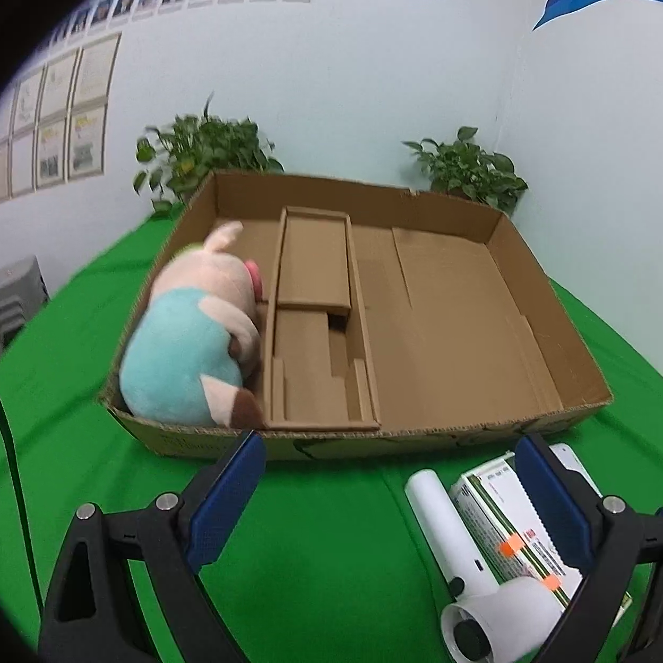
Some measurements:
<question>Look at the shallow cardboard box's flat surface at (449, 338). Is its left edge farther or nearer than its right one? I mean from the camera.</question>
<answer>Nearer</answer>
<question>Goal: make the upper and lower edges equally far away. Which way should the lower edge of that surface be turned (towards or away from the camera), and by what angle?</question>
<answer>Turn it away from the camera by 41 deg</answer>
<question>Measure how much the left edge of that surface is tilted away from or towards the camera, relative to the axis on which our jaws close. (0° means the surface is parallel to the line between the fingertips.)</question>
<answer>Towards by 14 deg</answer>
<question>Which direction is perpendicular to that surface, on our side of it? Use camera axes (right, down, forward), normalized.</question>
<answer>[0.13, -0.61, -0.78]</answer>
